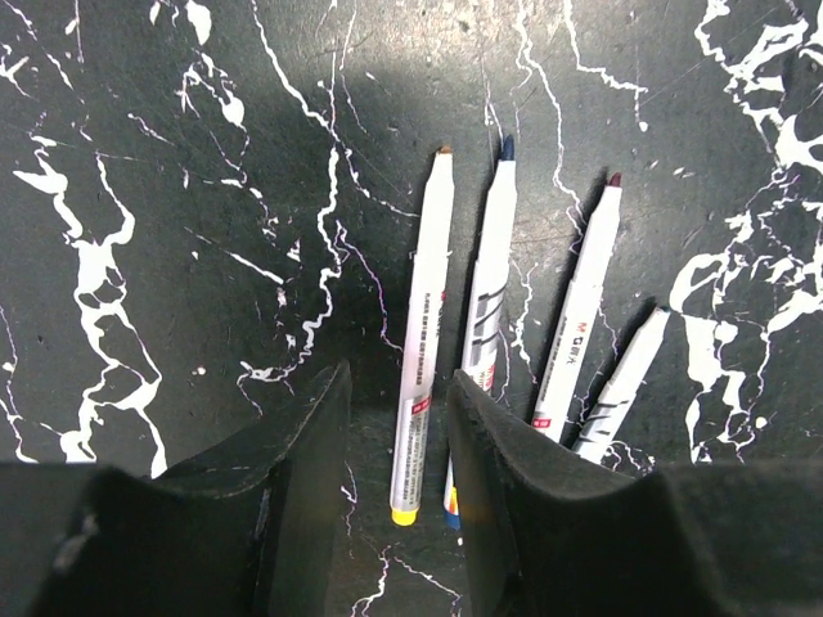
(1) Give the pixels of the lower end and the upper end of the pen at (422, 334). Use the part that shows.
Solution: (399, 524) and (443, 147)
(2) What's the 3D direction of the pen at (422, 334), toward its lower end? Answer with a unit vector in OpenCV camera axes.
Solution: [-0.10, 0.94, 0.31]
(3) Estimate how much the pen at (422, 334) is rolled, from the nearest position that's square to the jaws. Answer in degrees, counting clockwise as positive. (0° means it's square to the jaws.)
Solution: 6
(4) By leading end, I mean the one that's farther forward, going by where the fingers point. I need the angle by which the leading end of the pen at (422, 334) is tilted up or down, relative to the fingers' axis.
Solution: 59 deg up
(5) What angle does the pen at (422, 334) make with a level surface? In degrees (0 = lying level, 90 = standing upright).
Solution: 3 deg
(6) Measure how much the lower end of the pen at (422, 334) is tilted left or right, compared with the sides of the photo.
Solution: 7 deg left
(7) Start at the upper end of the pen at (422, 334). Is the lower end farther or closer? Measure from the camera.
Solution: farther
